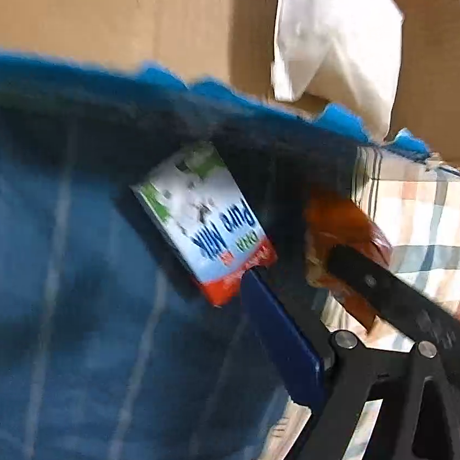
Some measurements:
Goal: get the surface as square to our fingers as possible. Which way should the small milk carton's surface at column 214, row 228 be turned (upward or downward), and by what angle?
turn it 14 degrees downward
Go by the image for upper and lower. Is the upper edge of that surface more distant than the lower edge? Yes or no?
no
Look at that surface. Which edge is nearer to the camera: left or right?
the left edge
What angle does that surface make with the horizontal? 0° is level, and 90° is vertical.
3 degrees
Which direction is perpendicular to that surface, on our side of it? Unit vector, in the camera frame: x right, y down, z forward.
[0.41, 0.19, -0.89]
